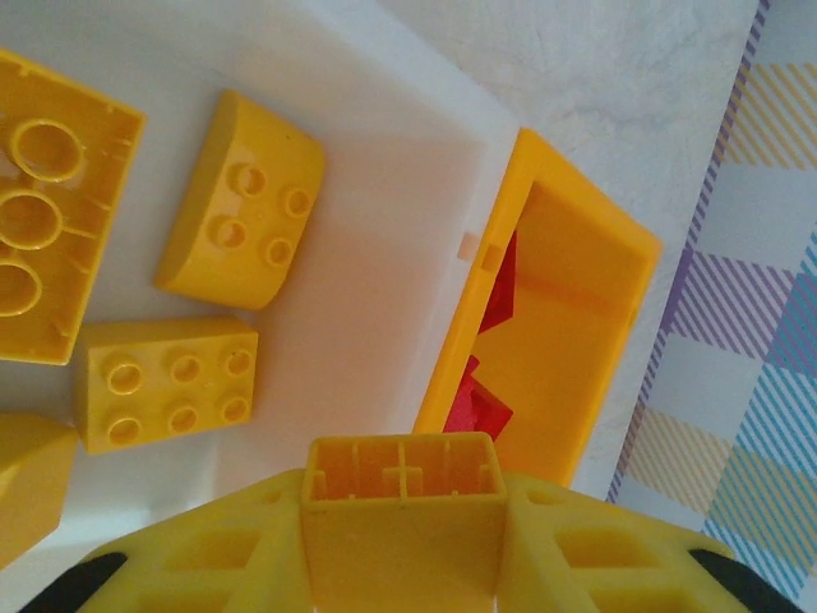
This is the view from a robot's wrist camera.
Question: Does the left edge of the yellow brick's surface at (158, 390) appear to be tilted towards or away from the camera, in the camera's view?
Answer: Towards the camera

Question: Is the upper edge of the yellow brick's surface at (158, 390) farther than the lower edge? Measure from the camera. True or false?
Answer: False

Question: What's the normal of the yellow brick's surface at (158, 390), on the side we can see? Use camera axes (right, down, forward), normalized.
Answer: x=0.64, y=0.32, z=-0.70

